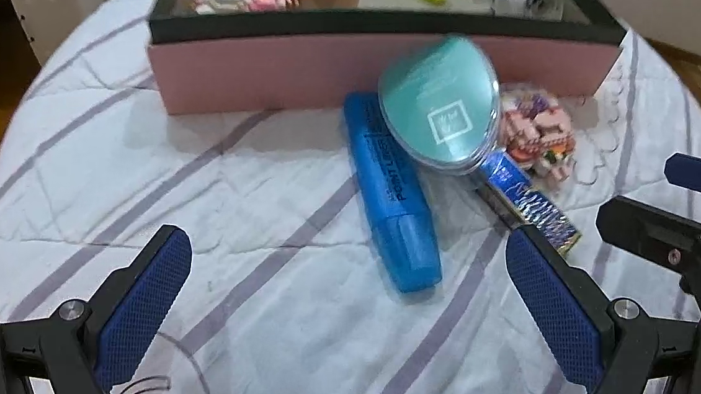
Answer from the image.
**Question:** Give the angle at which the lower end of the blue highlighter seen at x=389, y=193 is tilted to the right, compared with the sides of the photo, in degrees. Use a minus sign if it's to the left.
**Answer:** 20

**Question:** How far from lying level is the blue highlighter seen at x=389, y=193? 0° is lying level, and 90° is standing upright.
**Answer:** 2°

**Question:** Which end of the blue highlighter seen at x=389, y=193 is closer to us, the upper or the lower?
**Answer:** lower

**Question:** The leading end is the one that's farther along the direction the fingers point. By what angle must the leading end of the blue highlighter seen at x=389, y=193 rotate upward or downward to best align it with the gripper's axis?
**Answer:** turn it down by 32°

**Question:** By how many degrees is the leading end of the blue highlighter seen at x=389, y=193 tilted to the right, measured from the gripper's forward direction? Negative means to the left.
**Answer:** -16

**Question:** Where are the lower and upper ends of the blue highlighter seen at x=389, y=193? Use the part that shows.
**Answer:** x=424, y=292 and x=352, y=93

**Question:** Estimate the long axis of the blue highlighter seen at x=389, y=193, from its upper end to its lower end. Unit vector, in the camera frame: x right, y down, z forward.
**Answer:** (0.25, 0.84, -0.49)

